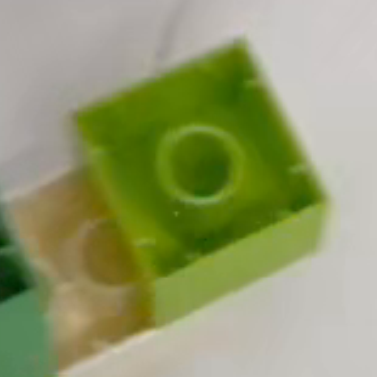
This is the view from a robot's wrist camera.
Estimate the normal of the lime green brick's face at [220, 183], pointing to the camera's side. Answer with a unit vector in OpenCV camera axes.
(-0.08, -0.20, -0.98)
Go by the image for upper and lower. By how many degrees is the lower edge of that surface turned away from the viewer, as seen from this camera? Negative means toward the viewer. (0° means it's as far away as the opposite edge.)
-12
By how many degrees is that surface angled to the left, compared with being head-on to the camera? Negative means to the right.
4
